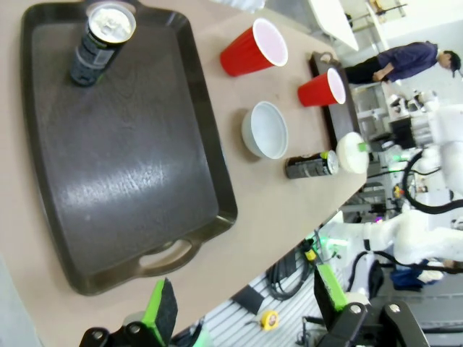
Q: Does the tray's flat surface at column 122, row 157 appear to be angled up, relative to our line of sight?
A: yep
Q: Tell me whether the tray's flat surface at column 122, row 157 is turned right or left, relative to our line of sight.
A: right
